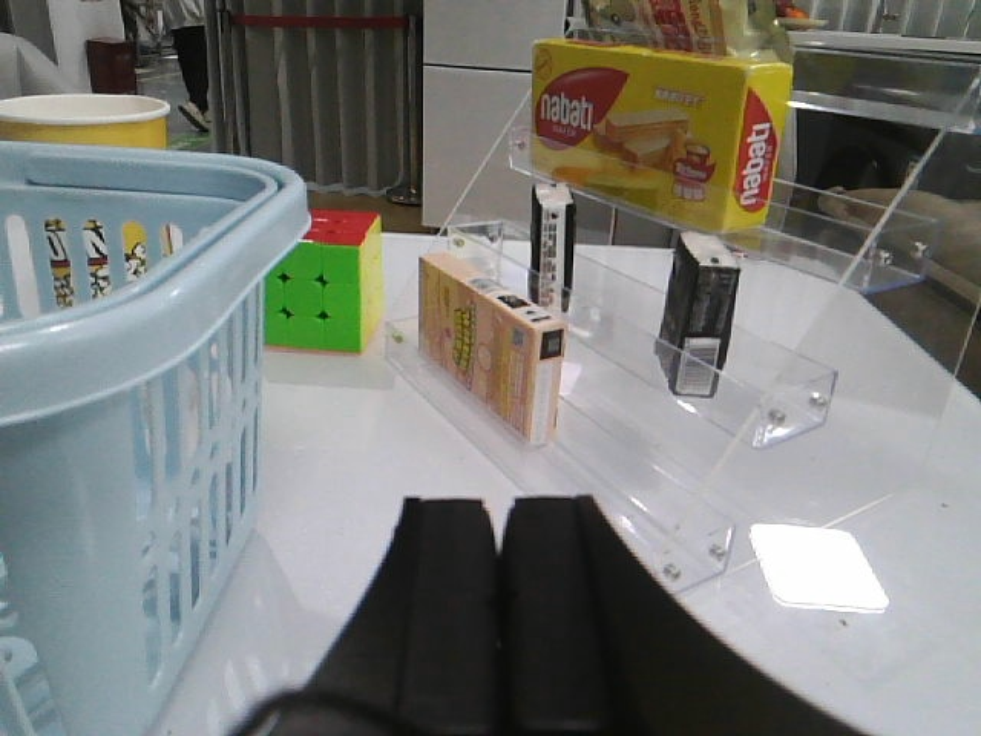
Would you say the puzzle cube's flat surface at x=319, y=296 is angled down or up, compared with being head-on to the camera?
Down
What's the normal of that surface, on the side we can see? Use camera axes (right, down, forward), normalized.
[-0.05, 0.46, -0.89]
